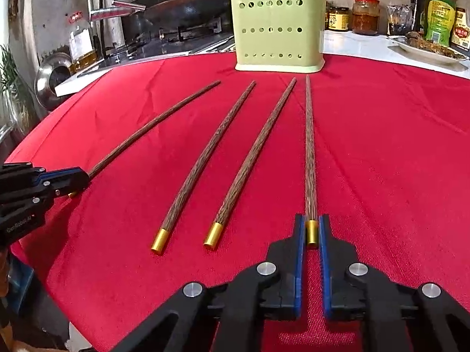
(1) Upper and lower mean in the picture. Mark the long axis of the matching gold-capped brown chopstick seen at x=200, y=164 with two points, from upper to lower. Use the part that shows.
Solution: x=254, y=81 and x=155, y=253
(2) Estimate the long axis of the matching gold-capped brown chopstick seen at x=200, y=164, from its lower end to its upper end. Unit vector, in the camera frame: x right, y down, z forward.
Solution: [0.29, -0.69, 0.67]
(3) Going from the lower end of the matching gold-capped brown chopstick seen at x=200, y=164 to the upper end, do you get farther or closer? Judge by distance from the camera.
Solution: Farther
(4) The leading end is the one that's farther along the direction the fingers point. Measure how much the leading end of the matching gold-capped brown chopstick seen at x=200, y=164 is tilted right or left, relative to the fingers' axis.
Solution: 4° right
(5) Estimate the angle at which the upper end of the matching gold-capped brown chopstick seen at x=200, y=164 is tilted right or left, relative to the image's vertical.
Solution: 30° right
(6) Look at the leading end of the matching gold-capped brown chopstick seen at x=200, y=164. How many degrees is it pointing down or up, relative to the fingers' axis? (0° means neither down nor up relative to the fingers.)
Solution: 26° up
